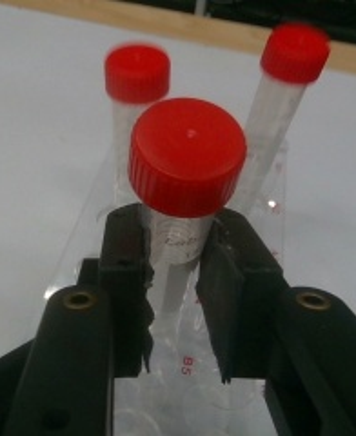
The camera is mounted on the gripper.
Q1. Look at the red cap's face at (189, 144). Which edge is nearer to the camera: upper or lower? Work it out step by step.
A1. Normal (right, down, forward): x=0.14, y=-0.41, z=-0.90
Result: the lower edge

